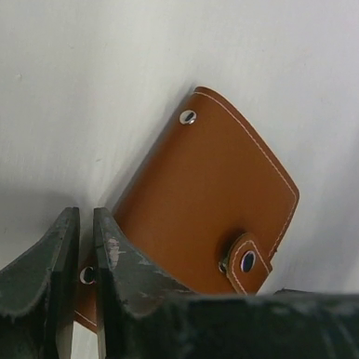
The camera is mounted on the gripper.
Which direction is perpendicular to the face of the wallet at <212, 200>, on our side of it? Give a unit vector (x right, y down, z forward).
x=0.60, y=0.07, z=-0.80
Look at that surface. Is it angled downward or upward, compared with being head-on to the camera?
down
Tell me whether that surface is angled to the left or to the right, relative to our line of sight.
right
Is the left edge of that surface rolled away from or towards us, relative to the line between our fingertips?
towards
